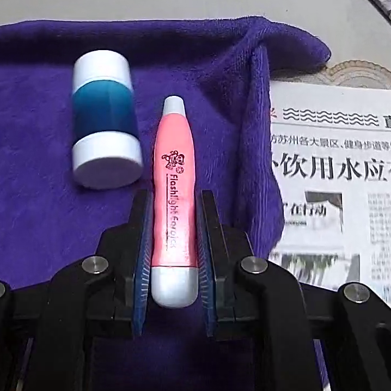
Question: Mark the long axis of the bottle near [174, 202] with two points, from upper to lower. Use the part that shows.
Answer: [173, 96] and [175, 307]

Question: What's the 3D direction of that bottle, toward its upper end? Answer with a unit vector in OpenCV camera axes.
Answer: x=-0.04, y=-0.93, z=0.37

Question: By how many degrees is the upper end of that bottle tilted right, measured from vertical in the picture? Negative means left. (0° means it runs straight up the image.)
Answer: 0

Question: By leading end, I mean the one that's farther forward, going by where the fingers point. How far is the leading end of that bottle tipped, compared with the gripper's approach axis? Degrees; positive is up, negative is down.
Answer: 40

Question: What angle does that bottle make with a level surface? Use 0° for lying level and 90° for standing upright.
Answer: 1 degree

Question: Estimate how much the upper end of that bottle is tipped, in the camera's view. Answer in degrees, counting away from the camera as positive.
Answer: 23

